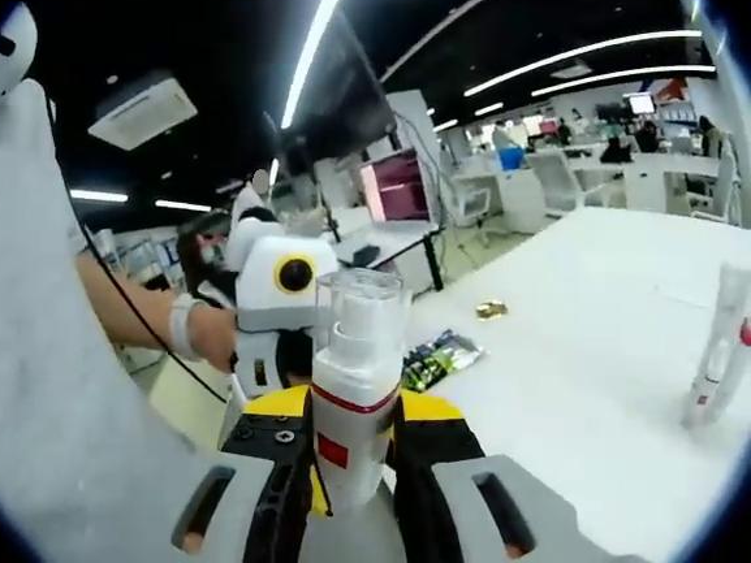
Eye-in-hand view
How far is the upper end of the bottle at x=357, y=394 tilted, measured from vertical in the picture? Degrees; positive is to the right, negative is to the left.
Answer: 6
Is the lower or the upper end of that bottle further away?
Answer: the lower end
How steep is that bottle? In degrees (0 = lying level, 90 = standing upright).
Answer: 63 deg
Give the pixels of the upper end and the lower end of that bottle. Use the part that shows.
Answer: x=368, y=269 and x=343, y=515
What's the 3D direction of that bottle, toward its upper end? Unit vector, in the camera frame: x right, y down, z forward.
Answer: [0.08, -0.99, -0.10]
